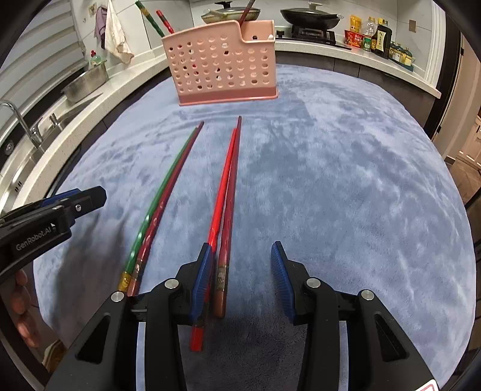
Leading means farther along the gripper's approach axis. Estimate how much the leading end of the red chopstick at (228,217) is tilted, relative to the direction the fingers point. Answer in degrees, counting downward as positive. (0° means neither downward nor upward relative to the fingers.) -42
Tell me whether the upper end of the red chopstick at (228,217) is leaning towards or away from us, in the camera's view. Away.
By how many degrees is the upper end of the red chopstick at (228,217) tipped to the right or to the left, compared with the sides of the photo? Right by 6°.
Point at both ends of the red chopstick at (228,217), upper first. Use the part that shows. (240,116) and (218,317)
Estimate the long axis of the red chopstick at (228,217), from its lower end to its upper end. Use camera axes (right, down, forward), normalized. [0.06, -0.81, 0.58]
